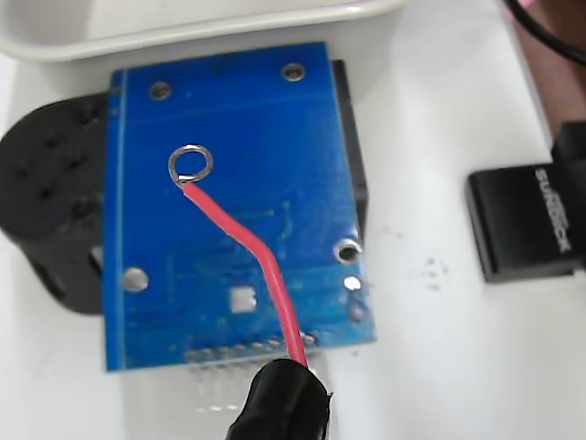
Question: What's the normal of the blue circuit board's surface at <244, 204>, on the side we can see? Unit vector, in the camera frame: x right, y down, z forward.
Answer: x=-0.06, y=-0.50, z=-0.86

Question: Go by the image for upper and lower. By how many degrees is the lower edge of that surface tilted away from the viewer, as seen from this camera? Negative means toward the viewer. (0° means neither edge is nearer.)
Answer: -32

